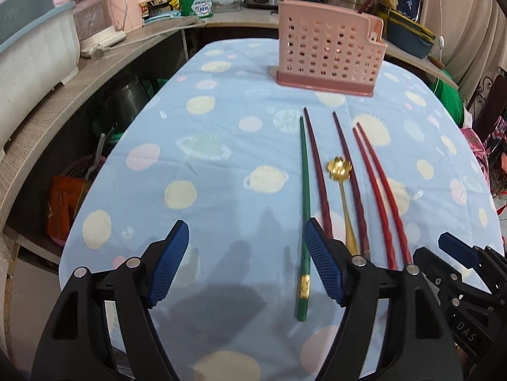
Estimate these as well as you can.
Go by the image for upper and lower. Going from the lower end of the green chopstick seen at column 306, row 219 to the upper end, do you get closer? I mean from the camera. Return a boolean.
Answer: false
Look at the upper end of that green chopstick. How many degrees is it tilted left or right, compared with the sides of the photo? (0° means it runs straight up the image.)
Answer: 0 degrees
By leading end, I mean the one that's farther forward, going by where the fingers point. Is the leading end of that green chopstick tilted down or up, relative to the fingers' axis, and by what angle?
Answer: 38 degrees up
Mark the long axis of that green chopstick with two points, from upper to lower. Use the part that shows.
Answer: column 301, row 116 and column 300, row 321
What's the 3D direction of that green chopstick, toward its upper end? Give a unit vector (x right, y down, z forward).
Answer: (0.12, -0.85, 0.51)
